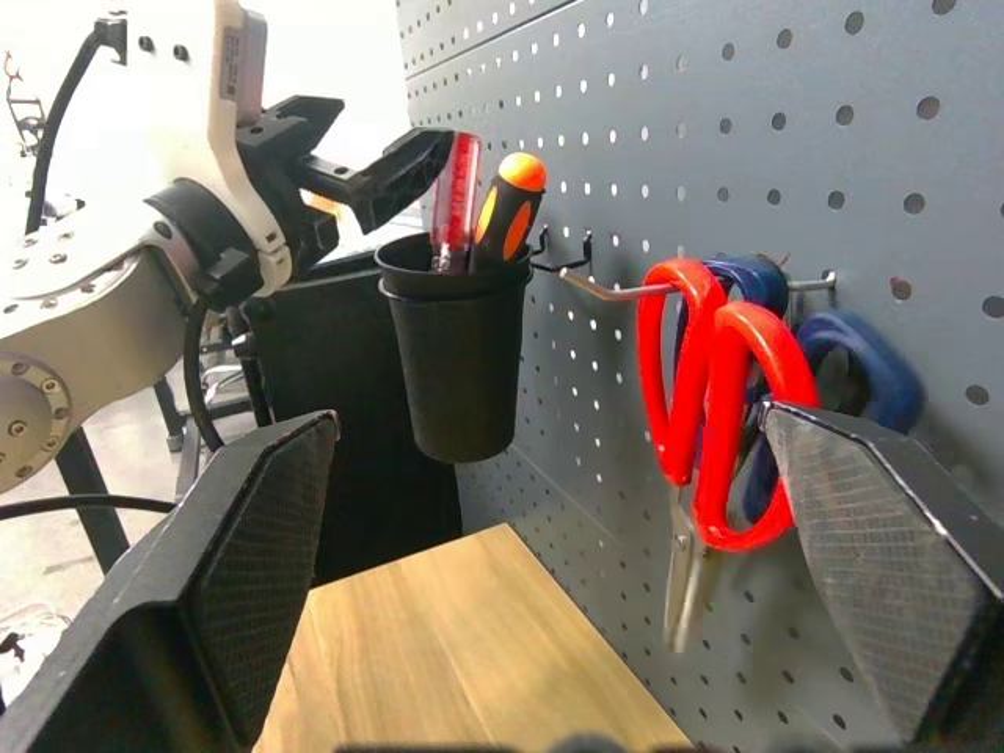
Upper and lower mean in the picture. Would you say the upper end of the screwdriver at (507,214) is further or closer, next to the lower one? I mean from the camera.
Closer.
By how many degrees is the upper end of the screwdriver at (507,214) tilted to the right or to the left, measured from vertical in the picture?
To the right by 20°.
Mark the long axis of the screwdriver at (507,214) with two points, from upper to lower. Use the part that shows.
(529,154) and (487,271)
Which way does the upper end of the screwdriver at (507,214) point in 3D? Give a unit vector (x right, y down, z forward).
[0.31, -0.72, -0.63]
